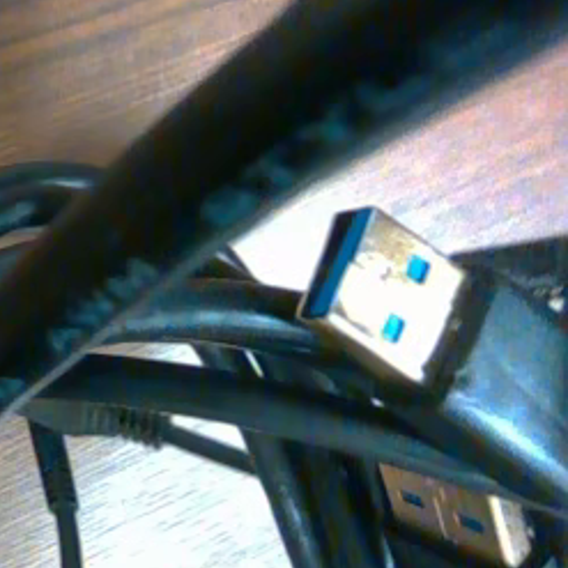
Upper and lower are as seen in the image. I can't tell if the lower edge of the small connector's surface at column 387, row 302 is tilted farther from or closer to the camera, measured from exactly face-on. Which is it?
Closer
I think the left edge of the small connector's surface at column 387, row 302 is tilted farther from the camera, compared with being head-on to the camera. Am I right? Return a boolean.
False
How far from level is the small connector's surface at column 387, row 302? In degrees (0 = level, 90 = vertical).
25 deg
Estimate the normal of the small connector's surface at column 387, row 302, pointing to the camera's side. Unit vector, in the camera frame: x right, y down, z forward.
[0.48, -0.37, -0.79]
